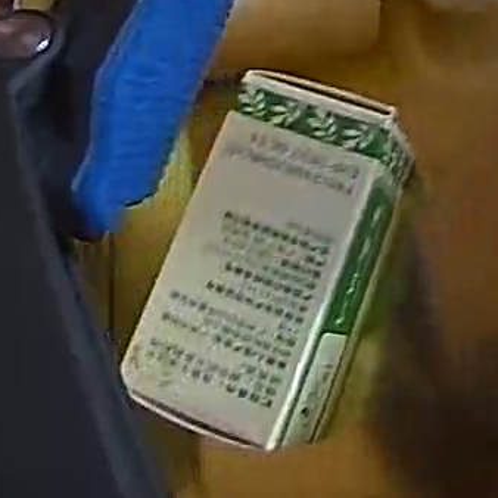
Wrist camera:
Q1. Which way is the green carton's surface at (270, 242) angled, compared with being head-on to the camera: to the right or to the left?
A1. to the left

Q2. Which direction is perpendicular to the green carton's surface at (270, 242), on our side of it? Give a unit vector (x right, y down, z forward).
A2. (-0.27, -0.13, -0.95)

